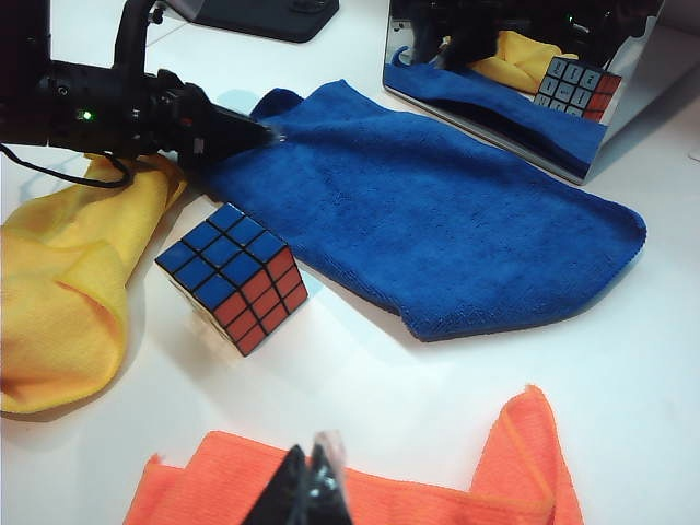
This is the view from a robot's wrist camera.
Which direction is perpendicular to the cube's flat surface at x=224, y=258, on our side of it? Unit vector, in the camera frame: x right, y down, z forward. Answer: x=-0.14, y=-0.58, z=-0.81
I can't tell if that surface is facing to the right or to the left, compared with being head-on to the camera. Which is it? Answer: to the left
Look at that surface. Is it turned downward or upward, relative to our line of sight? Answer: upward
